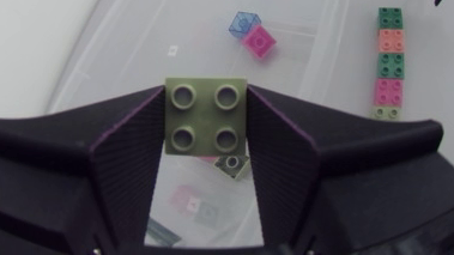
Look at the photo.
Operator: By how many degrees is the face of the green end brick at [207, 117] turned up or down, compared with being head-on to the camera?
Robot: Down by 13 deg
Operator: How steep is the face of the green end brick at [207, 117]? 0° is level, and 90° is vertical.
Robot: 37 deg
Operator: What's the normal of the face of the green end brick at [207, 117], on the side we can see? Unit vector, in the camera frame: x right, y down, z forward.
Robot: (0.04, 0.26, -0.96)
